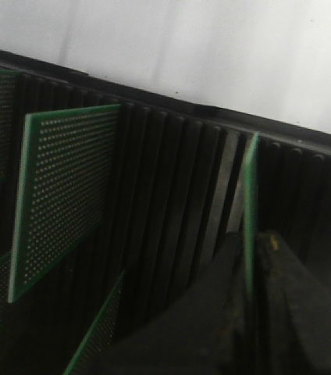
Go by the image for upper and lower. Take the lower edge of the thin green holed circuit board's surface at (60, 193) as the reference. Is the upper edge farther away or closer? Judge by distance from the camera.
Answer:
Closer
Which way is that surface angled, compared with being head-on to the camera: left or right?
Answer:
Right
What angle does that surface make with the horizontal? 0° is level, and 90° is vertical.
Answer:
70°
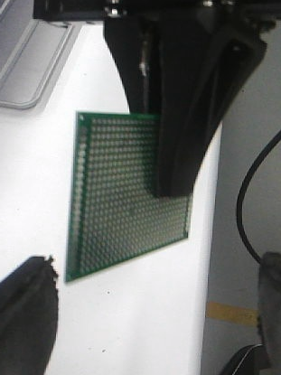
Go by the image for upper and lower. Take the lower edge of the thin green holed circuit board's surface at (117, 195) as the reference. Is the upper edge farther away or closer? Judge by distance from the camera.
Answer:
Closer
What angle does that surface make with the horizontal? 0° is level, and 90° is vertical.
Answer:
68°
